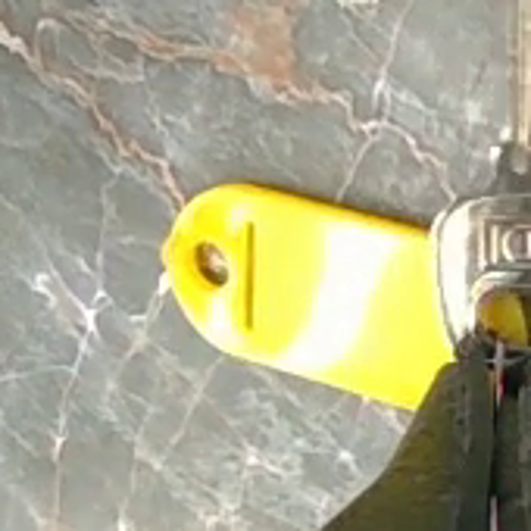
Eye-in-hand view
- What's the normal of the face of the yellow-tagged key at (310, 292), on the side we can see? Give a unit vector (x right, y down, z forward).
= [-0.56, 0.16, -0.81]
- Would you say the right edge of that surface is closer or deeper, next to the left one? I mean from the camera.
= closer
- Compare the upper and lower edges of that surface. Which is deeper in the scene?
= the lower edge
